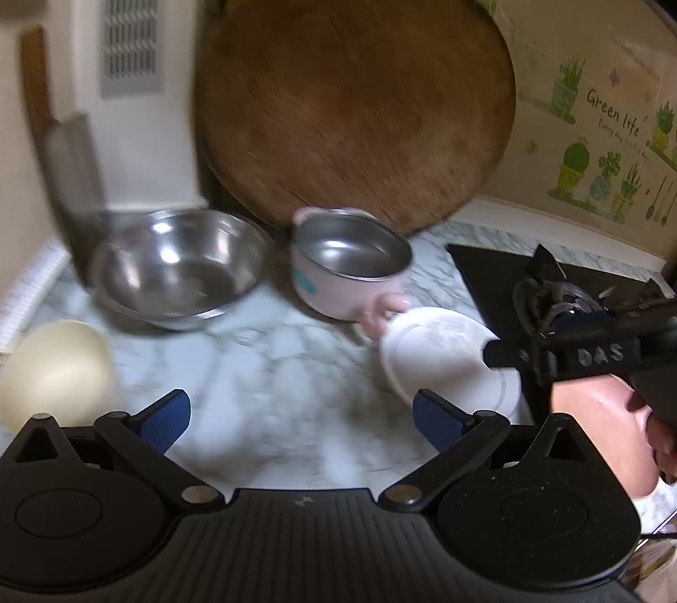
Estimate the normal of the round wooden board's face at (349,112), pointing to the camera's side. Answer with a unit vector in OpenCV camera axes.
(0.14, 0.74, -0.65)

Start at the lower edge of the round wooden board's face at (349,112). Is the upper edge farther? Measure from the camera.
no

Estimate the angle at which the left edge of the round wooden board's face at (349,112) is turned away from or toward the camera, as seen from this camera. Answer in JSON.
{"direction": "toward", "degrees": 11}

